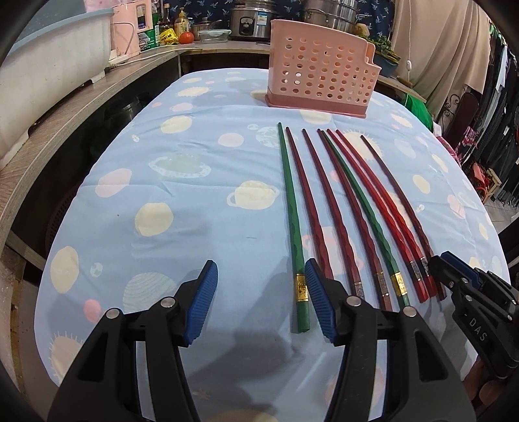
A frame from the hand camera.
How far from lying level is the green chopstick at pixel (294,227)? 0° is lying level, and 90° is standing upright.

0 deg

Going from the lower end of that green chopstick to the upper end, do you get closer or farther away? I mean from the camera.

farther away

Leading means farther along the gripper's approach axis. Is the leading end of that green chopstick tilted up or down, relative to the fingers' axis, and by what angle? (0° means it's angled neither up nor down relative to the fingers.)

38 deg up

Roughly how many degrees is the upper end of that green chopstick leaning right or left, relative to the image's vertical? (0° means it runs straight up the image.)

7 deg left

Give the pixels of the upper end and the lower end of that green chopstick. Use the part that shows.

(279,122) and (303,332)

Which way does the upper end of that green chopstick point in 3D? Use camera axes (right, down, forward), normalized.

(-0.01, -0.81, 0.59)

